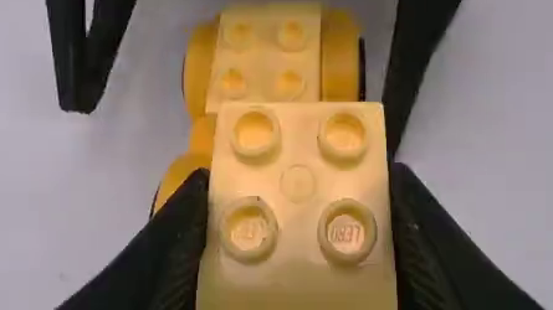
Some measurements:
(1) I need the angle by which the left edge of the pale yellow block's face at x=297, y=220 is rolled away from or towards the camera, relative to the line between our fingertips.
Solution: 2 deg away from the camera
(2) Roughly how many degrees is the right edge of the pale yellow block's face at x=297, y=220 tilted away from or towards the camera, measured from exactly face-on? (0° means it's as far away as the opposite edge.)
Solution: 2 deg towards the camera
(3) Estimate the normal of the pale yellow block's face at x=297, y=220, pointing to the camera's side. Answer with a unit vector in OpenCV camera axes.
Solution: x=-0.08, y=-0.25, z=-0.97
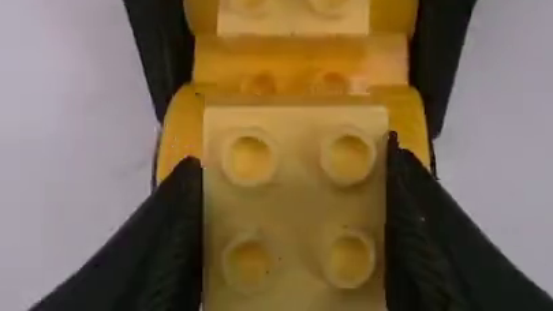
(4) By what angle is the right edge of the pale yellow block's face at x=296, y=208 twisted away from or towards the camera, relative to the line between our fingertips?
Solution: 1 deg away from the camera
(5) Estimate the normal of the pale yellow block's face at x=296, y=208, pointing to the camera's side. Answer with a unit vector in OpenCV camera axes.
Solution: x=-0.02, y=0.13, z=-0.99
